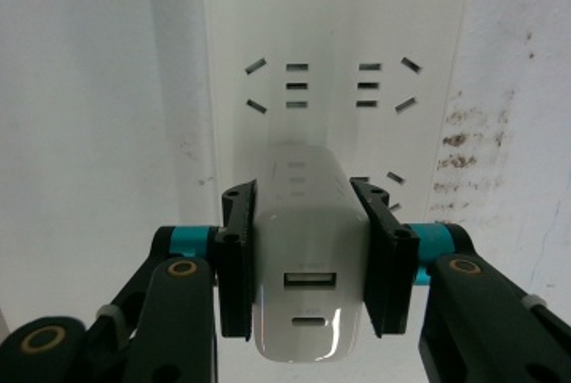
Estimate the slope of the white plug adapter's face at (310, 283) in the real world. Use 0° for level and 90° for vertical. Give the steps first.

Normal (right, down, forward): (0.07, 0.34, -0.94)
Up: (0.08, 0.38, -0.92)
Result: 3 degrees.

